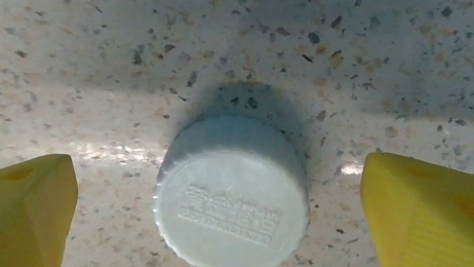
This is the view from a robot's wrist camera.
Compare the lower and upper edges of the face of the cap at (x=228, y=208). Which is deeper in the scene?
lower
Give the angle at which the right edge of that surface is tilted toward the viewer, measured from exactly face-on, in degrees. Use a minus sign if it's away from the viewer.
6
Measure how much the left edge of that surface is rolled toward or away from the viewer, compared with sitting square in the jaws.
away by 6 deg
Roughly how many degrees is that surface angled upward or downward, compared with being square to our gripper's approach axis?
up by 14 deg
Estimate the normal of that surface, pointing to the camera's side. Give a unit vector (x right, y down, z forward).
[-0.06, 0.46, -0.89]
